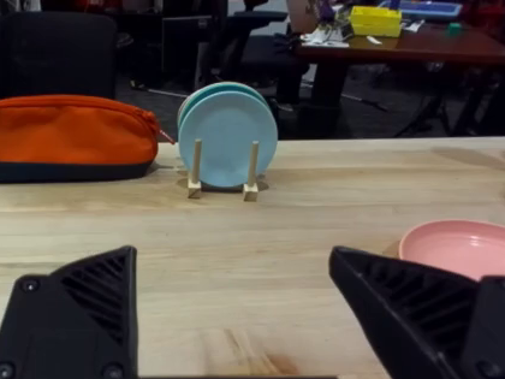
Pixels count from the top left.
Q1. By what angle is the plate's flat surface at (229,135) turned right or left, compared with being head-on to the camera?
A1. 6 degrees right.

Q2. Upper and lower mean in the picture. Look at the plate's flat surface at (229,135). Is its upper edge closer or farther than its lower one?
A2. Closer.

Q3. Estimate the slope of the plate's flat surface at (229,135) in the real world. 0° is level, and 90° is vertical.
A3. 80 degrees.

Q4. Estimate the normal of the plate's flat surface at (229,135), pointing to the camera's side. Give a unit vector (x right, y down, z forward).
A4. [0.14, 0.37, -0.92]

